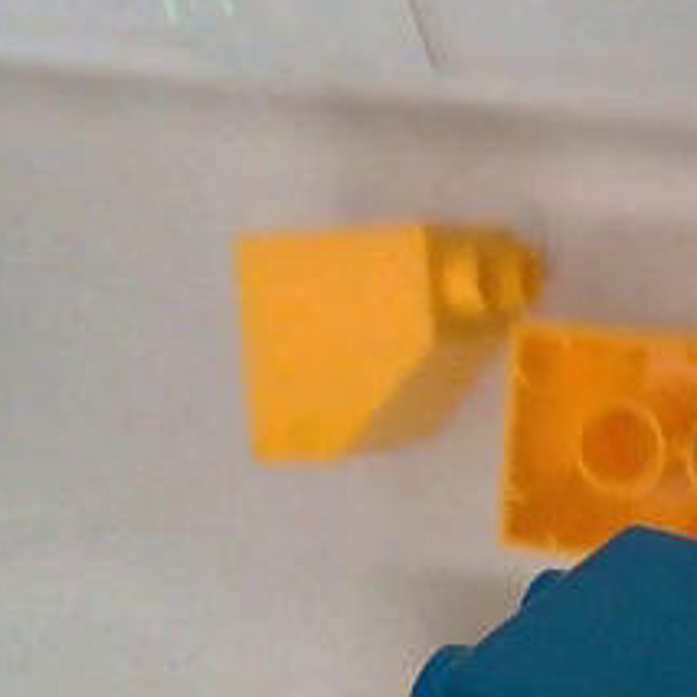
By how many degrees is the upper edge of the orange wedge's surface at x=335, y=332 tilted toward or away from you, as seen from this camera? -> 4° toward
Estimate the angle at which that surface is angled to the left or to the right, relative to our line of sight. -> 29° left
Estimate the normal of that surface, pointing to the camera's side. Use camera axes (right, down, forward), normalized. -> [-0.48, 0.07, -0.88]
